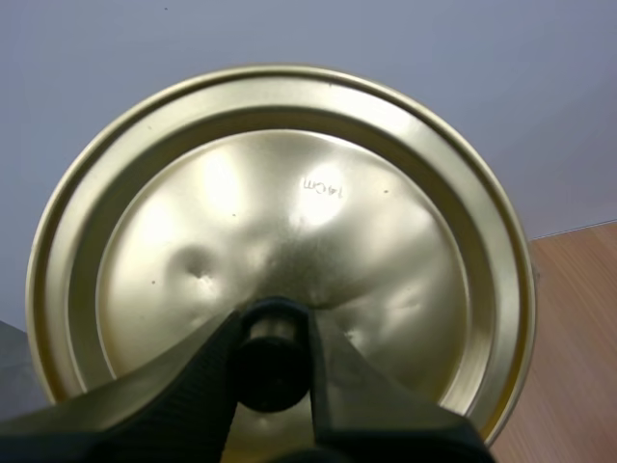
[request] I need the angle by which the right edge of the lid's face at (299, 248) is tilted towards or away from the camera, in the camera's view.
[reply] 2° towards the camera
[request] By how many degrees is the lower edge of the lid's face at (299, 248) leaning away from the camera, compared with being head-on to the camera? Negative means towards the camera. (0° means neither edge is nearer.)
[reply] 3
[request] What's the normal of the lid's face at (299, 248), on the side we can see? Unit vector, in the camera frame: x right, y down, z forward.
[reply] (-0.01, 0.01, -1.00)
